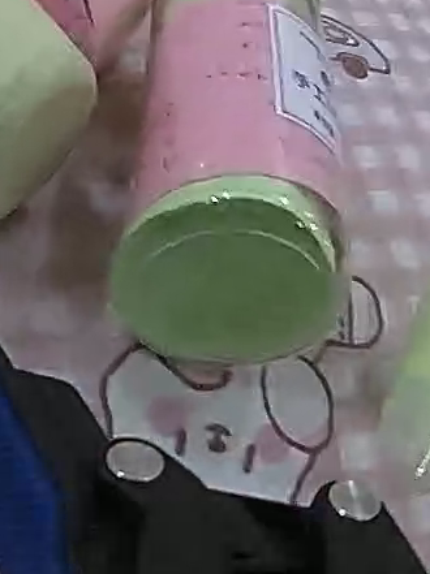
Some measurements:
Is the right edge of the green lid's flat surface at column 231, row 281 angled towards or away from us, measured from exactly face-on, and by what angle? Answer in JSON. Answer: {"direction": "towards", "degrees": 4}
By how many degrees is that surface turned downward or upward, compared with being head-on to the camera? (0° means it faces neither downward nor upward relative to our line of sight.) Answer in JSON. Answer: {"direction": "down", "degrees": 45}
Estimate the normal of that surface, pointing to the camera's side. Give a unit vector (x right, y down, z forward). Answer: x=-0.06, y=0.71, z=-0.70
